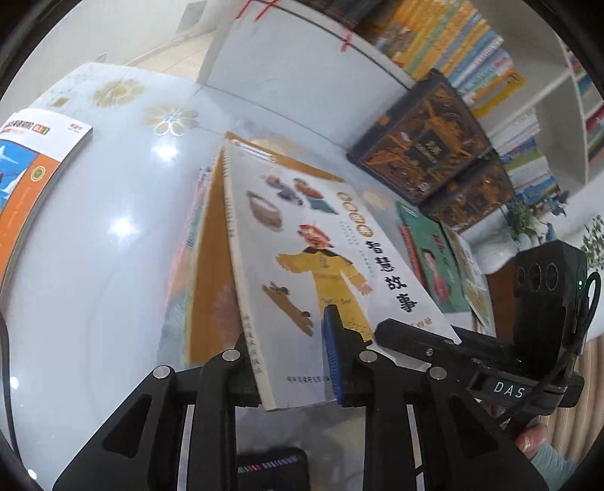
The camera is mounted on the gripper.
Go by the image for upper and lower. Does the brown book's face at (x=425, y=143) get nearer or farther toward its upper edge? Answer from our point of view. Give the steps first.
Normal (right, down, forward): x=-0.03, y=0.82, z=-0.57
Result: nearer
